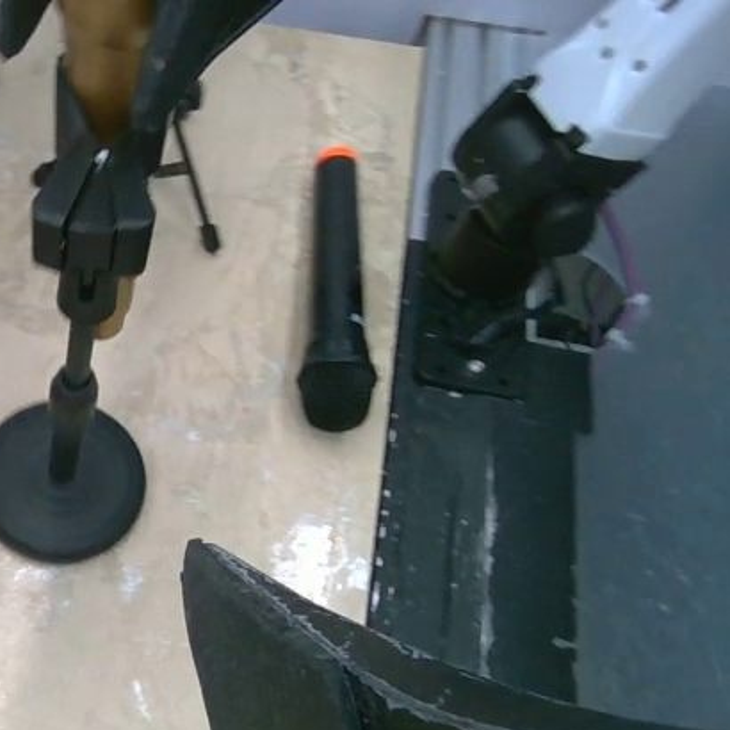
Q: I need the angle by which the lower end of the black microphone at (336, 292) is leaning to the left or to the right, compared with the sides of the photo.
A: right by 1 degree
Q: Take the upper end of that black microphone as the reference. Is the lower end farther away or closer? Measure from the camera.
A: closer
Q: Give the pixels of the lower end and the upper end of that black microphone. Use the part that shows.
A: (338, 431) and (333, 147)
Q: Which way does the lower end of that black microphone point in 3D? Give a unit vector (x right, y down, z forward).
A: x=0.04, y=0.79, z=-0.62
